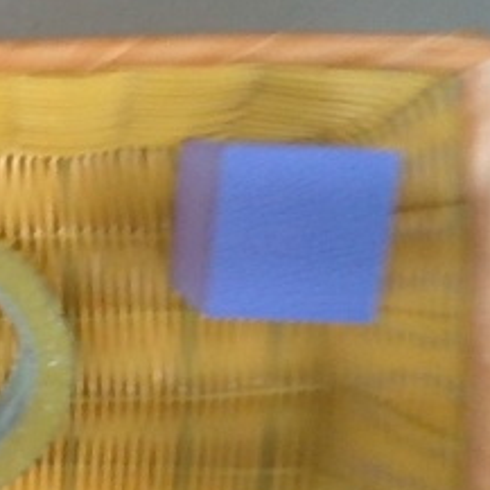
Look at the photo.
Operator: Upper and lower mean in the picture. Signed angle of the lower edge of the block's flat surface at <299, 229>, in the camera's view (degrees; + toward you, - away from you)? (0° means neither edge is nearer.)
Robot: -6
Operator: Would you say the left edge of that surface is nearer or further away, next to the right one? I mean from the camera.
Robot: nearer
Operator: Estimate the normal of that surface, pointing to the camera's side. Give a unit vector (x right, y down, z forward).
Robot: x=0.26, y=0.11, z=-0.96
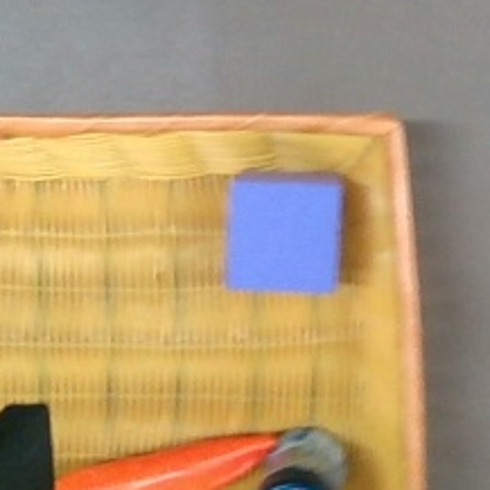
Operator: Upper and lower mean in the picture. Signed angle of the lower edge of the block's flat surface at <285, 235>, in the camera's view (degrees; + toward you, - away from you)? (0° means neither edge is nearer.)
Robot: -7
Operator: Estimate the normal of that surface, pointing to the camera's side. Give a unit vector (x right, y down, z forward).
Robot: x=-0.16, y=0.14, z=-0.98
